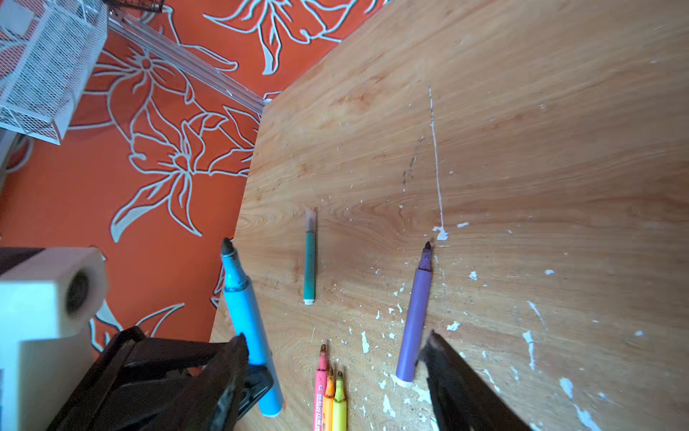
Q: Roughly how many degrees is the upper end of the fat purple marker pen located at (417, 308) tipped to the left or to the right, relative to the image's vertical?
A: 10 deg to the right
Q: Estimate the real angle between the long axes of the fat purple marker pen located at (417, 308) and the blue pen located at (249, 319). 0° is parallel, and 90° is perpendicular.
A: 38 deg
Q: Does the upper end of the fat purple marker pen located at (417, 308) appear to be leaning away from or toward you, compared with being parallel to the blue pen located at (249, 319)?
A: away from me
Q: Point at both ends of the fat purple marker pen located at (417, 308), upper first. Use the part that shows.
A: (429, 242) and (403, 385)
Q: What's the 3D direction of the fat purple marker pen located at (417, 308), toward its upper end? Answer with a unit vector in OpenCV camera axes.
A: x=0.24, y=-0.96, z=0.12
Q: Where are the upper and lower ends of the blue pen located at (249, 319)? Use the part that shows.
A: (219, 240) and (284, 410)
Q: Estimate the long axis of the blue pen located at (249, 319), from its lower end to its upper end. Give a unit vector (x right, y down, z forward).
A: x=-0.19, y=-0.91, z=-0.36
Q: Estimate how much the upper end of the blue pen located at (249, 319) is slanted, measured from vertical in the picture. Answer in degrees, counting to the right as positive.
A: -21
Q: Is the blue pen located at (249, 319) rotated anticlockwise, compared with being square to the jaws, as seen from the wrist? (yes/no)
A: yes
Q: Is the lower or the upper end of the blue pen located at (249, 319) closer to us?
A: the upper end
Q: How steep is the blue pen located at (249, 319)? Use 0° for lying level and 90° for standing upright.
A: 37 deg
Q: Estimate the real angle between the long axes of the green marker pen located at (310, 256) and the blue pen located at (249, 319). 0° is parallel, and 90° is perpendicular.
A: 45 deg
